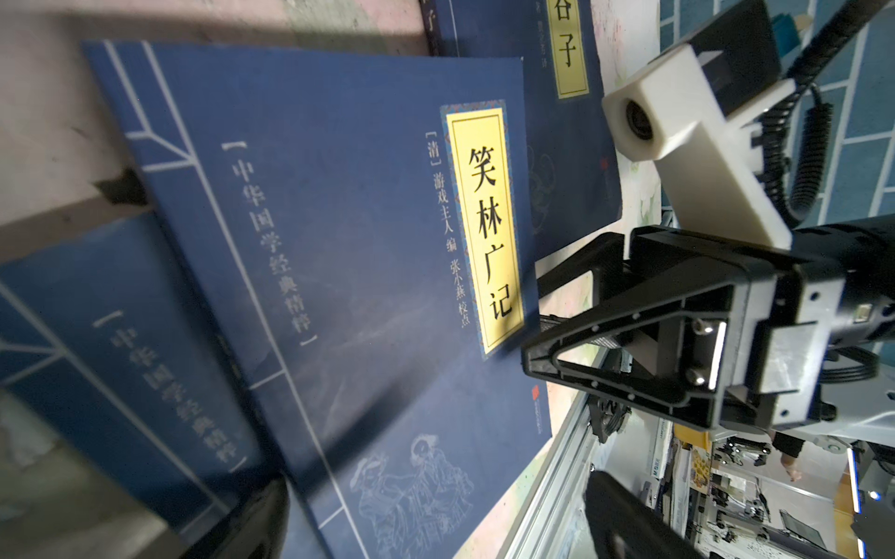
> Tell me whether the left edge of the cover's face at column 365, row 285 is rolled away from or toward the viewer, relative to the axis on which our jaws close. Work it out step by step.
Normal (right, down, forward): [0.67, 0.11, -0.74]
Line between the fingertips: [1.00, 0.00, 0.03]
Result: toward
